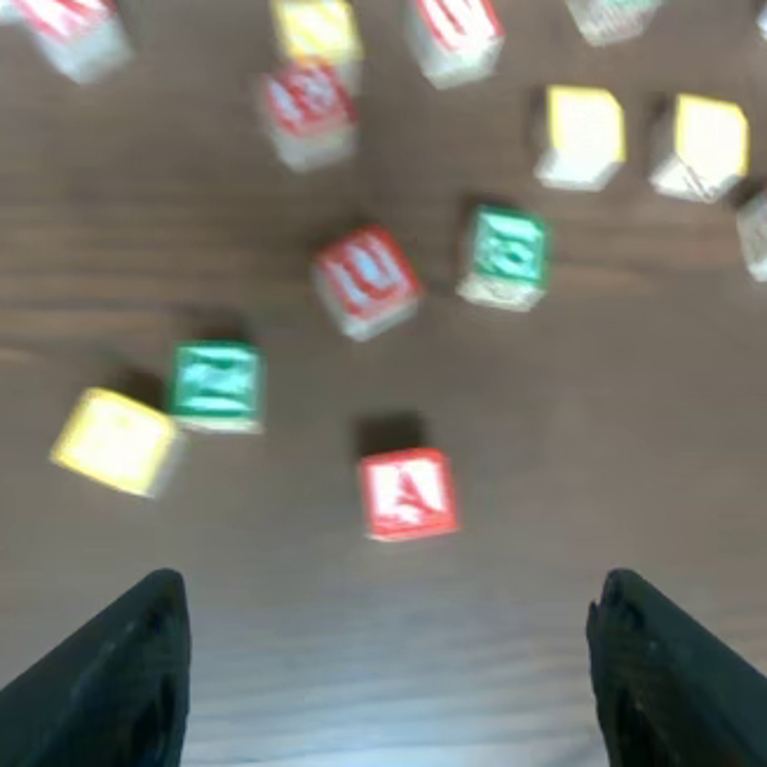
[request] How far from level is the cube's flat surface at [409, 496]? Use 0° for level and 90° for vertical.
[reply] 3 deg
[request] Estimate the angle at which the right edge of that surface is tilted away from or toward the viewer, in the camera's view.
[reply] 9 deg away
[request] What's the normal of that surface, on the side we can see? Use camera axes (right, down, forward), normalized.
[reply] (0.12, -0.15, -0.98)
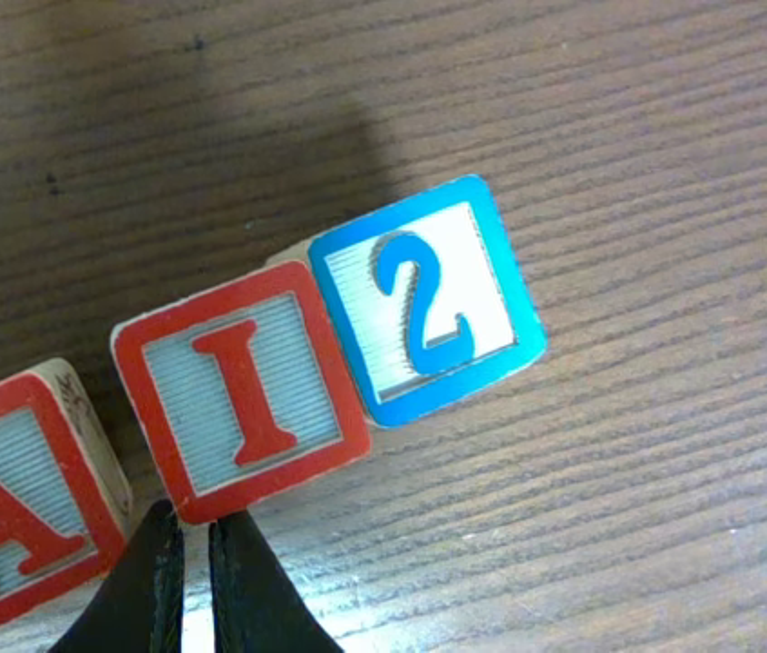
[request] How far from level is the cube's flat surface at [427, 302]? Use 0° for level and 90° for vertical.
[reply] 0 deg
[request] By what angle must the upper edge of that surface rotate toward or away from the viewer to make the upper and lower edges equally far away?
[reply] turn it 3 deg toward the viewer
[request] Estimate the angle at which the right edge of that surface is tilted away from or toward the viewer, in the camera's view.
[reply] 28 deg away
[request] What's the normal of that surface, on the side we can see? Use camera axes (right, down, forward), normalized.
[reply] (0.41, 0.00, -0.91)
